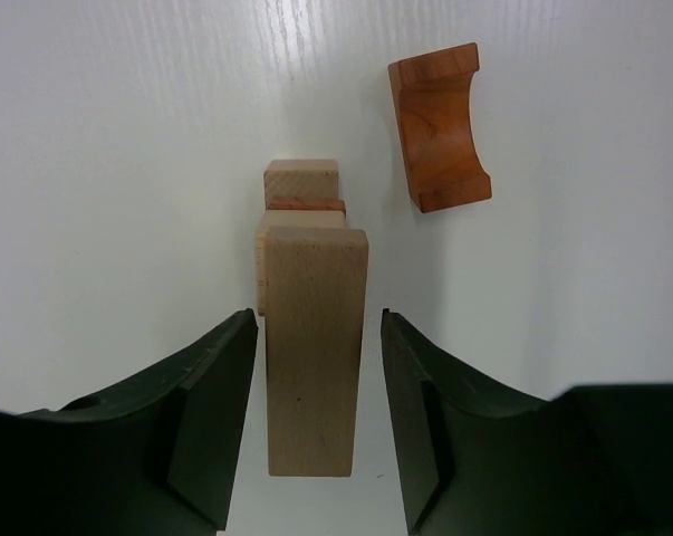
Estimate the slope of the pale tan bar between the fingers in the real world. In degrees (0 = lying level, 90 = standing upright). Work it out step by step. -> Ends: upper (317, 228); lower (312, 476)
Axis, lower to upper (right, down, forward): [0.04, -0.93, -0.37]
Up: [0.02, 0.38, -0.93]
Result: 1°
